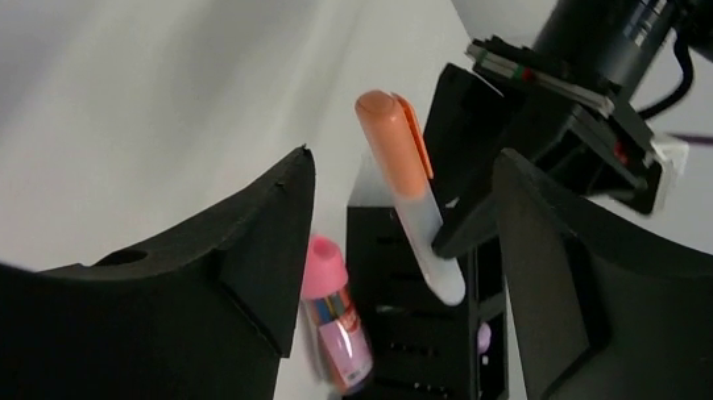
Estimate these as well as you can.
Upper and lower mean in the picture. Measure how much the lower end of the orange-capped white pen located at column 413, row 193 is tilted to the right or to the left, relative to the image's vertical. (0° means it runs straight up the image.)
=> 17° right.
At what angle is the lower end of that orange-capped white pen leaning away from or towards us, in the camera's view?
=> 44° away.
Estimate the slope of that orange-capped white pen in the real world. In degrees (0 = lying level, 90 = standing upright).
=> 5°.
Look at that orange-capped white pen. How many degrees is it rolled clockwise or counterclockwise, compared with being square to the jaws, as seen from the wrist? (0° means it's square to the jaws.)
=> 14° CCW.
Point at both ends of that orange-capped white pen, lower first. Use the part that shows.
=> column 448, row 307 and column 380, row 88
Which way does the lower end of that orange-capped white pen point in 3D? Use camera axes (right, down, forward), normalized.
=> (0.29, 0.71, 0.64)
